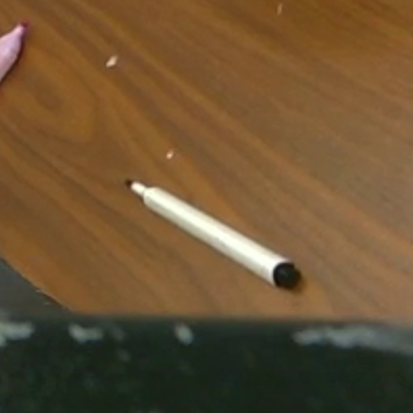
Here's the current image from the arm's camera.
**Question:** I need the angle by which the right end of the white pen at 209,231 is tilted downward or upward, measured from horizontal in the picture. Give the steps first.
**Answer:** Ends: right 298,284; left 128,182
Result: down by 31°

